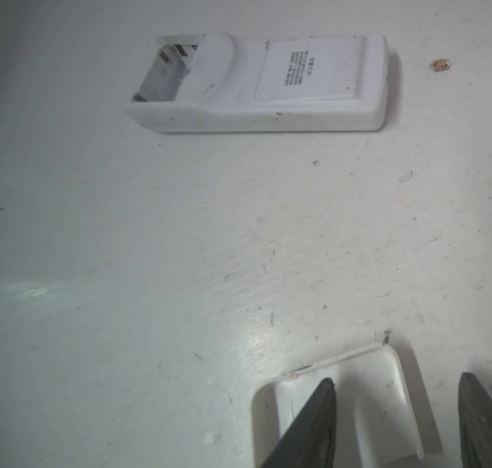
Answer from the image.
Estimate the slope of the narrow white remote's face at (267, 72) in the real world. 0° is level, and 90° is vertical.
2 degrees

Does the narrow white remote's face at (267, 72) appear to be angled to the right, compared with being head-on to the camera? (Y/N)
N

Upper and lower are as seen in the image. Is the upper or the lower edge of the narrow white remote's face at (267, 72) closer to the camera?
the lower edge

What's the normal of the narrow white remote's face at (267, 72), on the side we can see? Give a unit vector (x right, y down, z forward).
(-0.50, -0.38, -0.78)

